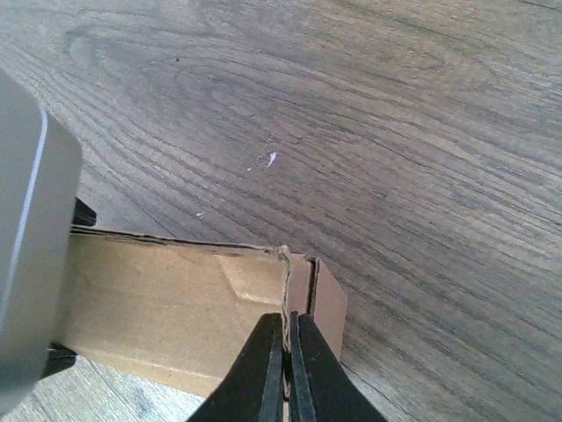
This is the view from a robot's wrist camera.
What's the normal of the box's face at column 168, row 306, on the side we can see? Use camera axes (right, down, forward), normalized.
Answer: (-0.21, -0.29, -0.93)
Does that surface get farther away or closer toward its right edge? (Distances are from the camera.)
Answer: Closer
